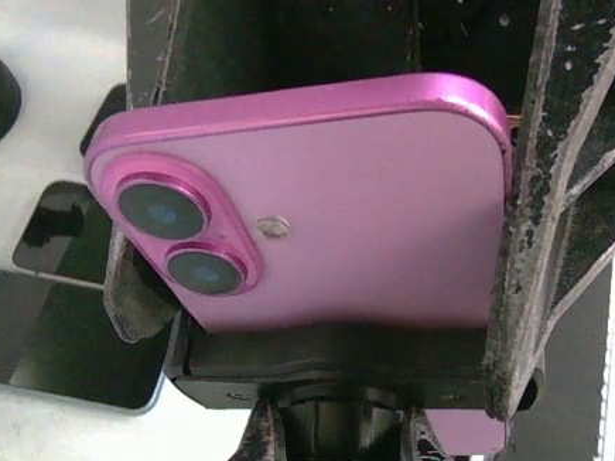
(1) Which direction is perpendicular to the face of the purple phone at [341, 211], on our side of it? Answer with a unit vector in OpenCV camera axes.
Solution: x=-0.15, y=0.68, z=-0.72
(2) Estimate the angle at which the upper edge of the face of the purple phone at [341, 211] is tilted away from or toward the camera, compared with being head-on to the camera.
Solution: 42° toward the camera
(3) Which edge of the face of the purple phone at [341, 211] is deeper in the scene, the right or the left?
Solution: The left edge
